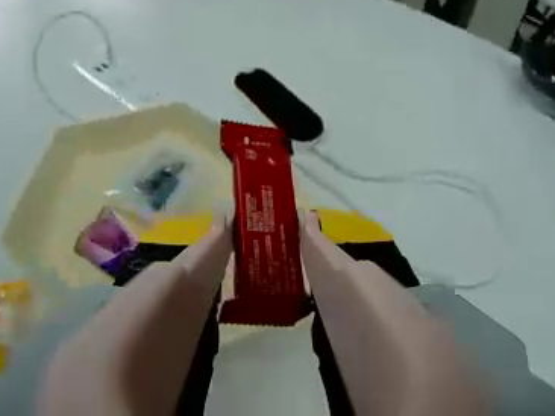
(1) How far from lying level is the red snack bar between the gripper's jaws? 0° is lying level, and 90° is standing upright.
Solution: 6 deg.
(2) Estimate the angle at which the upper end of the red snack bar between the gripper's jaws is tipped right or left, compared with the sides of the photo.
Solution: Left by 4 deg.
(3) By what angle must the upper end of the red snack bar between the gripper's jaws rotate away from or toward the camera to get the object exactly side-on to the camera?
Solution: Turn it toward the camera by 24 deg.
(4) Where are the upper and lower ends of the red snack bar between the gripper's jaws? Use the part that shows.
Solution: (x=257, y=120) and (x=272, y=326)
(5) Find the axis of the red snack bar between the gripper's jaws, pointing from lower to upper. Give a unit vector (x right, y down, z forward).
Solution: [-0.09, -0.91, 0.41]
